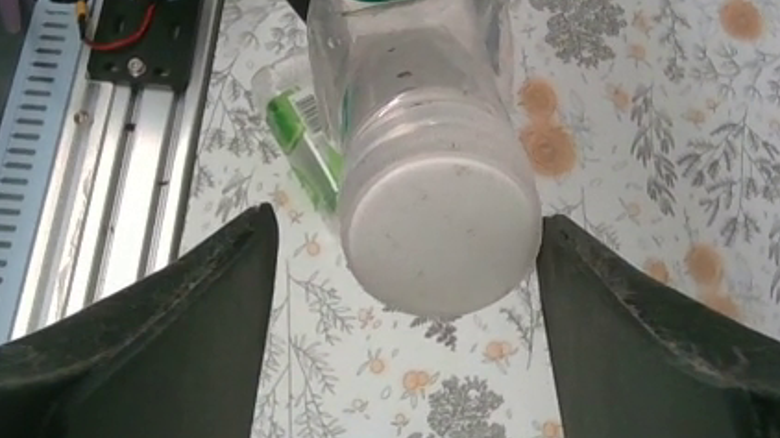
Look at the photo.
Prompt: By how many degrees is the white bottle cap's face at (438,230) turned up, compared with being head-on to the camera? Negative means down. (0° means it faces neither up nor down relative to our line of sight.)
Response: -30

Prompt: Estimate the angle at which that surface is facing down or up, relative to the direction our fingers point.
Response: 27° up

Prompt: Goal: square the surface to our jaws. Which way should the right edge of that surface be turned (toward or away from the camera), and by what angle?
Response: turn it 3° toward the camera

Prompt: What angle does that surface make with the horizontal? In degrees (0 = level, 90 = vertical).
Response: 45°

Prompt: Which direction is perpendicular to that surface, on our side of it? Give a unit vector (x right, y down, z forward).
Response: x=0.01, y=0.49, z=-0.87

